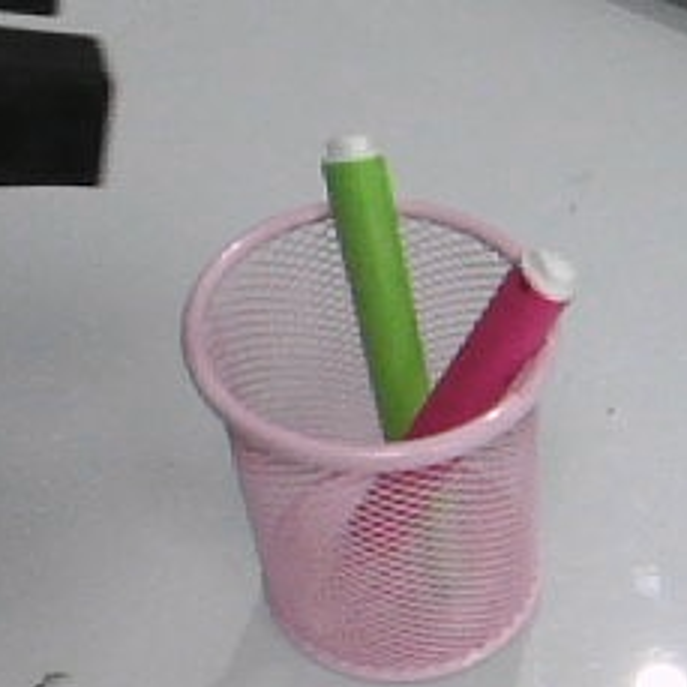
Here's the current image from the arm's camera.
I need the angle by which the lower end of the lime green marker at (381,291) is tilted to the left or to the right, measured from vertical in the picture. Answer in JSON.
{"direction": "right", "degrees": 12}
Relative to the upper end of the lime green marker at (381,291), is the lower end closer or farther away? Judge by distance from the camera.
Farther away.
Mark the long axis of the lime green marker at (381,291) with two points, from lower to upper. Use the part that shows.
(411,437) and (349,136)
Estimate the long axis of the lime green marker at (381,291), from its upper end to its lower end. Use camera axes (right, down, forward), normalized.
[0.19, 0.96, 0.21]
